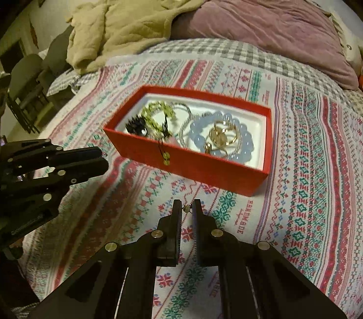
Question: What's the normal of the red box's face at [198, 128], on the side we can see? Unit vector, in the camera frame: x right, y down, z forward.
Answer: (-0.12, -0.50, -0.86)

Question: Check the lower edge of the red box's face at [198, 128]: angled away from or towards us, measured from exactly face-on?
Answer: towards us

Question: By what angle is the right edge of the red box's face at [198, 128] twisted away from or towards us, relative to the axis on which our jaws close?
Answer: towards us by 5 deg

